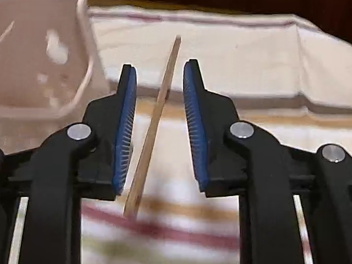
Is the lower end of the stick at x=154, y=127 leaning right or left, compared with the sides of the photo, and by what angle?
left by 16 degrees
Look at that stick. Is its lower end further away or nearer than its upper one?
nearer
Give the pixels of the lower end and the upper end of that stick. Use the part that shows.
x=128, y=217 and x=178, y=35
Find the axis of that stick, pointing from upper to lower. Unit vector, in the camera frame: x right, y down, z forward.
[-0.14, 0.75, -0.65]
